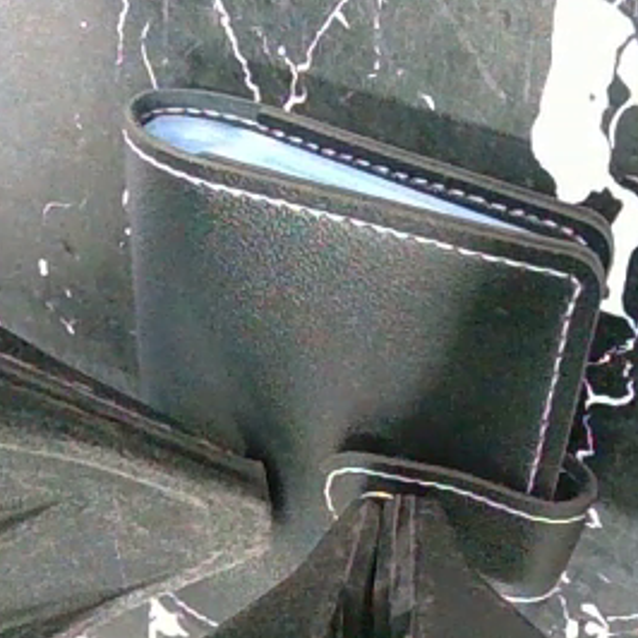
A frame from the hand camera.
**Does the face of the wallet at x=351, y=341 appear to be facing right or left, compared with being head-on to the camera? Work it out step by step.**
Normal (right, down, forward): [-0.45, 0.53, -0.72]
Result: left

